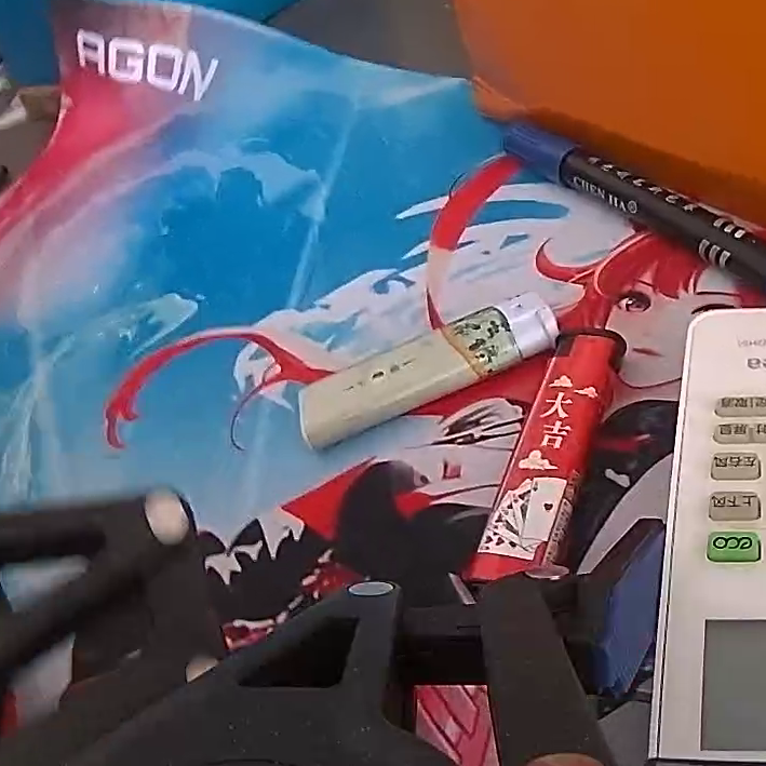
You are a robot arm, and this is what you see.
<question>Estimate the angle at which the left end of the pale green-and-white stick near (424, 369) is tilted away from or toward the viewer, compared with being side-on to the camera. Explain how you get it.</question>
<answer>Ends: left (298, 427); right (553, 313)
Axis, right to left (right, down, forward): x=-0.90, y=0.39, z=0.18
Result: Away from the viewer by 8°</answer>
